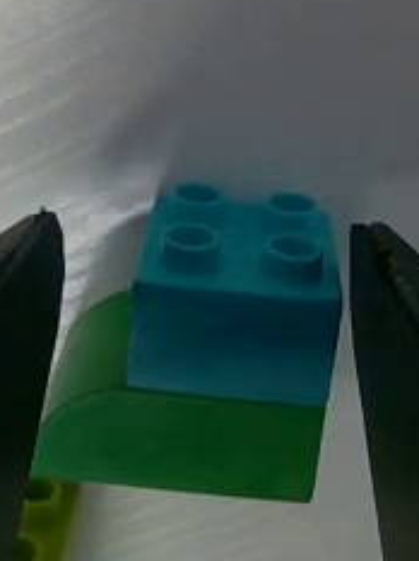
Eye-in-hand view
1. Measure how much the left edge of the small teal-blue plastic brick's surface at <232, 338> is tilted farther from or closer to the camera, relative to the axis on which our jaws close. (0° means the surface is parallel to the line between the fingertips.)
3 degrees farther.
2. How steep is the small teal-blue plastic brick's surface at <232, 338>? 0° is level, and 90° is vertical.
2 degrees.
